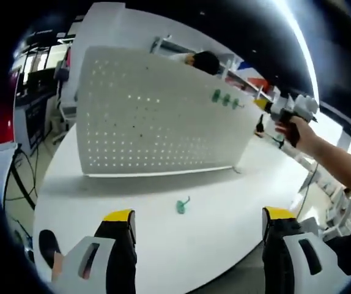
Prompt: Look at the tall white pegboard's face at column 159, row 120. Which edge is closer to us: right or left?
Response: The left edge.

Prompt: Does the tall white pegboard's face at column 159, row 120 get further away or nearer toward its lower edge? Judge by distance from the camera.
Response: Further away.

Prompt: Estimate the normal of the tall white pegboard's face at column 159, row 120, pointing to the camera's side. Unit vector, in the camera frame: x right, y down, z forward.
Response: [0.38, 0.51, -0.77]

